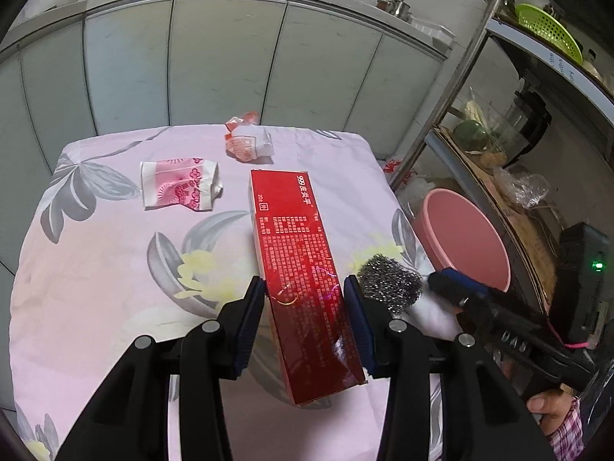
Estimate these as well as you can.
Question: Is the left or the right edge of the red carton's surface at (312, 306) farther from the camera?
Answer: The right edge

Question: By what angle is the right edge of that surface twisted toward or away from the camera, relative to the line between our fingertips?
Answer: Away from the camera by 15 degrees

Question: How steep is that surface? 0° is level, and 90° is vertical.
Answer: 3 degrees

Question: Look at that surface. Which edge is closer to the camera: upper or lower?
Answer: The lower edge

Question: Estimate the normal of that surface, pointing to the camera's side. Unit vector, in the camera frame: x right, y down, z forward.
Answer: (0.27, -0.53, -0.80)

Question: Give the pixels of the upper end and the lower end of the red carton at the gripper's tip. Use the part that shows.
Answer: (275, 165) and (330, 398)

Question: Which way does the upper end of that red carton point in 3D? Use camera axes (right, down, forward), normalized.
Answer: (-0.23, -0.85, 0.48)

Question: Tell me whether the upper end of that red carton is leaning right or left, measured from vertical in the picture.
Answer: Left

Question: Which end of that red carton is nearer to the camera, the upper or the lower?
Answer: The lower end

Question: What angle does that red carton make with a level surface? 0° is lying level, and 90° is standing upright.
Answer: 4 degrees

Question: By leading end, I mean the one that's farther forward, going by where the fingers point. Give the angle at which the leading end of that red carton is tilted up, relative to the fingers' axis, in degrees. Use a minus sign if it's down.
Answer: 43

